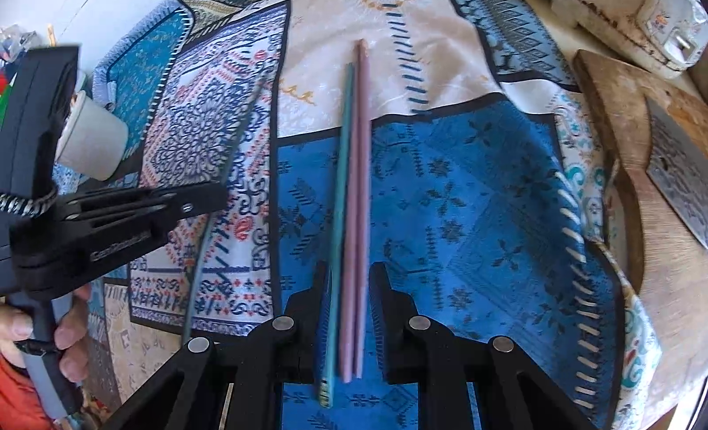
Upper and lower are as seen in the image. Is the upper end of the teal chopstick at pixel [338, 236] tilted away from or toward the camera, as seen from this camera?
away

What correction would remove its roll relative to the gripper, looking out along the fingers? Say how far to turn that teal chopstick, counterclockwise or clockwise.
turn it 4 degrees counterclockwise

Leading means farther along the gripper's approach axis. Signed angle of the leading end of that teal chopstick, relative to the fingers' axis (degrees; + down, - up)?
-60

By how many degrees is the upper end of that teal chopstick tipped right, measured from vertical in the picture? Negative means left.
4

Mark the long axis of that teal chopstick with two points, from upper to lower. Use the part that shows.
[350, 63] and [327, 407]

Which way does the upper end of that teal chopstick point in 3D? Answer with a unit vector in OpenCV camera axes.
[0.05, -0.97, 0.22]

